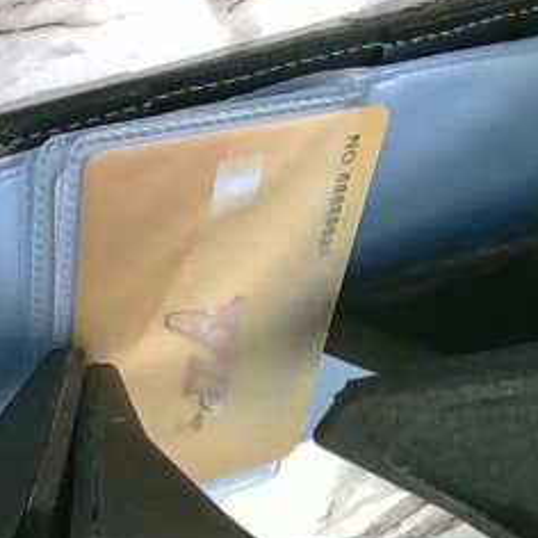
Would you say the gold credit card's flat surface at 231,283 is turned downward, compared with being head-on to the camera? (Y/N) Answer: Y
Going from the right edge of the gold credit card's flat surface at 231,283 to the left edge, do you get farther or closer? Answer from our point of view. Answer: Closer
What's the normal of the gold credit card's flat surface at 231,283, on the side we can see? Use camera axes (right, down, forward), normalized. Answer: [0.53, 0.55, -0.64]
